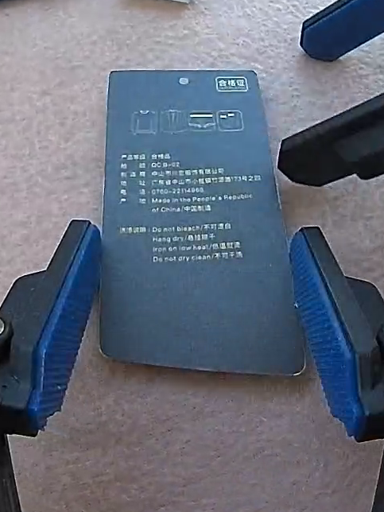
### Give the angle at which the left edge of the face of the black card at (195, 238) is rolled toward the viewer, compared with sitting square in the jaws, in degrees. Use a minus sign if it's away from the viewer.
1

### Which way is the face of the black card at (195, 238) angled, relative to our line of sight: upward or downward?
up

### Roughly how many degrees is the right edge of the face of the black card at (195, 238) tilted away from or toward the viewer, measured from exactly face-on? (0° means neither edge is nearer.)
away by 2°

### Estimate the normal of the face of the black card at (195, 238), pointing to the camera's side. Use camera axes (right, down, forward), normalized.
[0.03, -0.34, -0.94]

